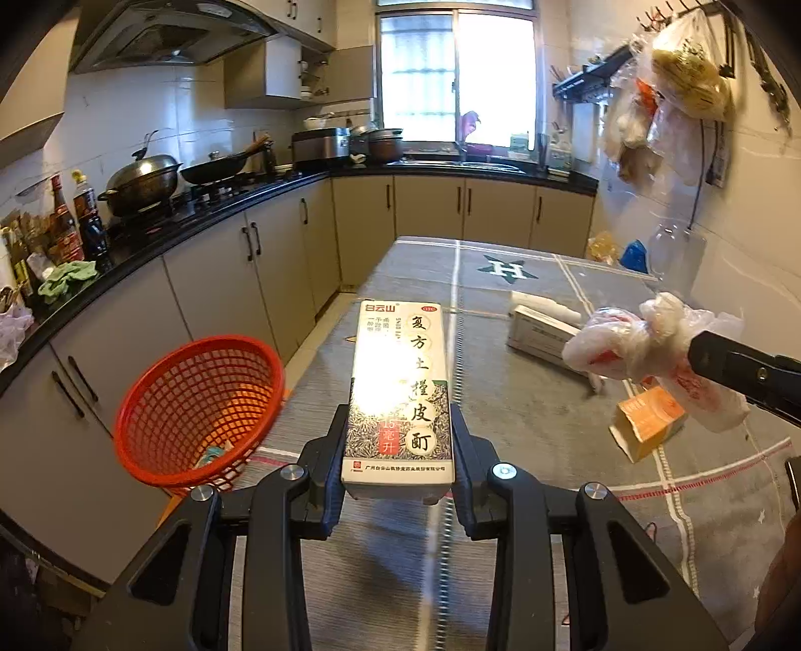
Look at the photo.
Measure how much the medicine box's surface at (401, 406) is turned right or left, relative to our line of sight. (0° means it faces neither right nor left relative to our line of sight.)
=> 3 deg right
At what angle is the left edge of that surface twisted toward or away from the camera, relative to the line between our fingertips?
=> 1 deg toward
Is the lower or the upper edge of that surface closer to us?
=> Lower
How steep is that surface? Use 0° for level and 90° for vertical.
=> 14 deg
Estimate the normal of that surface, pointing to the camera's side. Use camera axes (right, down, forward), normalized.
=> x=0.04, y=-0.66, z=-0.75
